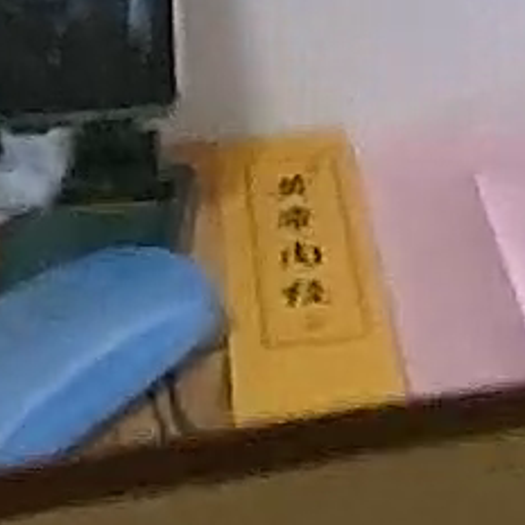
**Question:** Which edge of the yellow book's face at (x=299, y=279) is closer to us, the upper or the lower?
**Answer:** lower

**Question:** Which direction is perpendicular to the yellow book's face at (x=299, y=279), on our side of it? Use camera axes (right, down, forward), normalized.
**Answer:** x=-0.05, y=-0.87, z=-0.49

